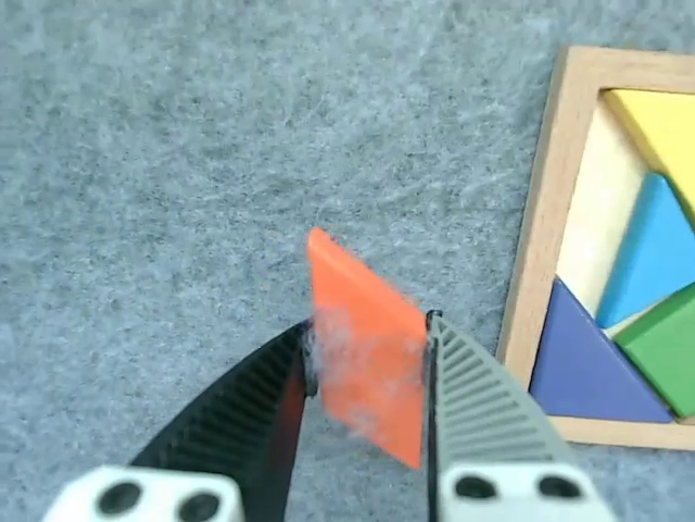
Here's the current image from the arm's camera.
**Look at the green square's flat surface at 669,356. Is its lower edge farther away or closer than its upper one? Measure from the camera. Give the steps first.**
Normal (right, down, forward): x=-0.06, y=0.32, z=-0.94
Result: farther away

